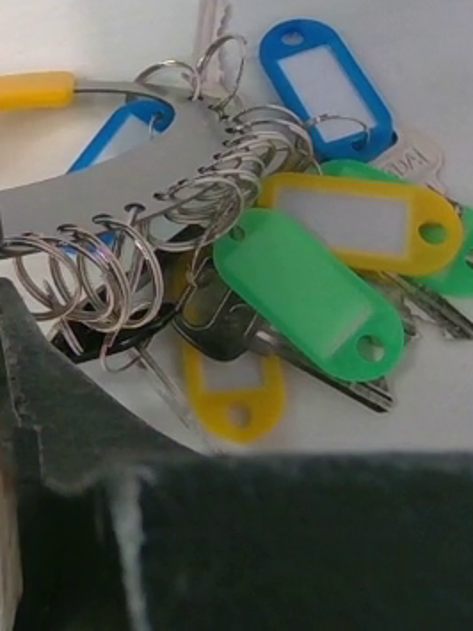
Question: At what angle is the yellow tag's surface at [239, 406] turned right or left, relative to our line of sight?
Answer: Right by 1 degree

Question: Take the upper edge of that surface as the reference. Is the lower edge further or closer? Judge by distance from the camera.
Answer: Closer

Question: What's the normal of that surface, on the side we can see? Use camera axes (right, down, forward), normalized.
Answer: x=0.01, y=-0.26, z=-0.97

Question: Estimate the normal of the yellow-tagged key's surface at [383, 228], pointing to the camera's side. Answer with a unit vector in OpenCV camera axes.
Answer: x=0.06, y=-0.24, z=-0.97

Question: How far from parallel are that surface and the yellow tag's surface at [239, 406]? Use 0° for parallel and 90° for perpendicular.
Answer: 3 degrees

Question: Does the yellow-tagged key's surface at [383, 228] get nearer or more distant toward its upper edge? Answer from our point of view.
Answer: More distant

